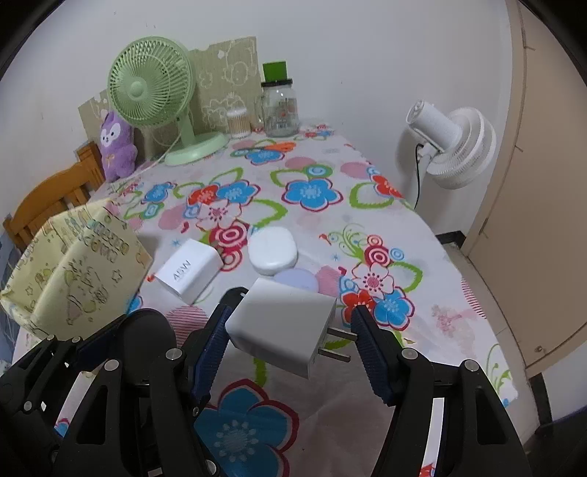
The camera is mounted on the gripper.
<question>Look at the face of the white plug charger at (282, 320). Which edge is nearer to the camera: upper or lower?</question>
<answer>lower</answer>
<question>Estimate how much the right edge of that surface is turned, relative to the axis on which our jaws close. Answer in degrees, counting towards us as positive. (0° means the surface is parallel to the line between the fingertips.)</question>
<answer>6</answer>
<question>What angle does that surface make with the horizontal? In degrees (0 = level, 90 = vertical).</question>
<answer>7 degrees</answer>
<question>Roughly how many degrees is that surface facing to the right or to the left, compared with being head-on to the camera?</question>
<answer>9 degrees left</answer>
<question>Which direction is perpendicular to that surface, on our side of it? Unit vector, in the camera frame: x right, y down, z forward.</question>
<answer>[-0.09, -0.80, -0.60]</answer>
